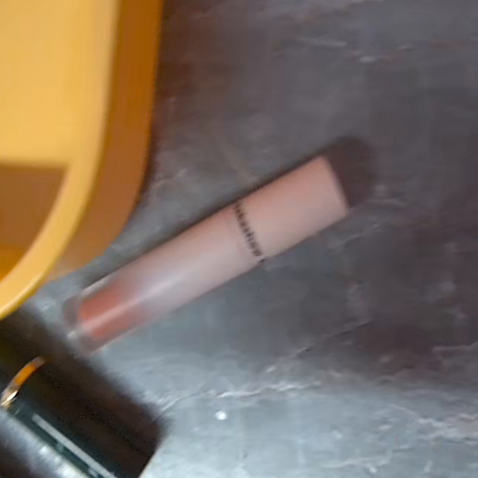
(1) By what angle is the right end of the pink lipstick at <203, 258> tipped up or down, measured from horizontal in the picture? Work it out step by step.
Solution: Ends: right <340, 183>; left <69, 331>
Result: up by 29 deg
